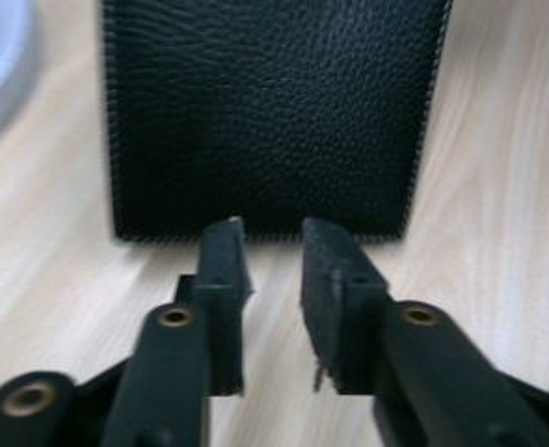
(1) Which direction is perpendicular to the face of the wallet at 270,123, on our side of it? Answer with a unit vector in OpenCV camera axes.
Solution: x=0.18, y=0.28, z=-0.94
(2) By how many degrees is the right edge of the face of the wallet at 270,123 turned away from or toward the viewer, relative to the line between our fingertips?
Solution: 6° away
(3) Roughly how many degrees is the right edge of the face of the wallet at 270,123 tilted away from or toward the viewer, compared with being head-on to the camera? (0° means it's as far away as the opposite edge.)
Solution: 10° away
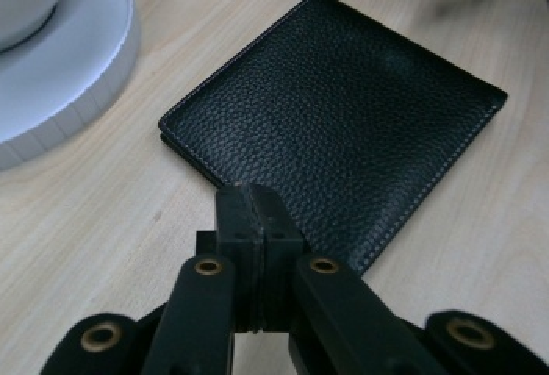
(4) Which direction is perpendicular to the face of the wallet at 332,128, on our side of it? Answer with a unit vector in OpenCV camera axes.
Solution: x=0.10, y=-0.45, z=-0.89
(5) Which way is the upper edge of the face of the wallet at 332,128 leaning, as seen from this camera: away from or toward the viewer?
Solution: away
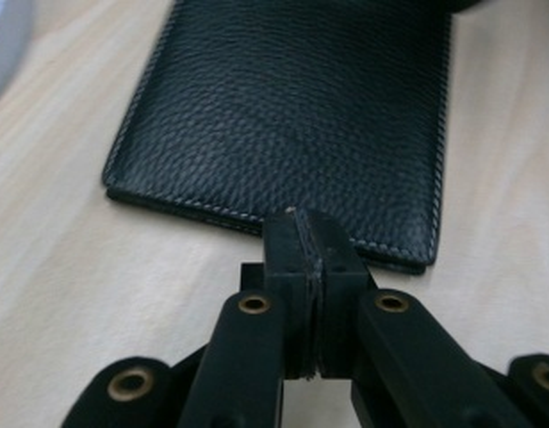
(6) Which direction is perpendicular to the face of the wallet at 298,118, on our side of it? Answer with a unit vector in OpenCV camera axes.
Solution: x=0.04, y=-0.36, z=-0.93
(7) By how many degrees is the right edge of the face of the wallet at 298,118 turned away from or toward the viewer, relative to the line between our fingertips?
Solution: 1° away
